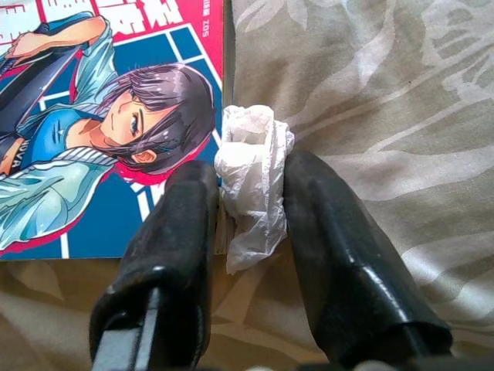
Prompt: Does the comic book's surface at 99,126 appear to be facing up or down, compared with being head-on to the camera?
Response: up

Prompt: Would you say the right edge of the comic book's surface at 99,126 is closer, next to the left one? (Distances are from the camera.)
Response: yes

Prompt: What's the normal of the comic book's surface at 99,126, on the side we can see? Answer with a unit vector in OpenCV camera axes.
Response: x=-0.29, y=-0.28, z=-0.91

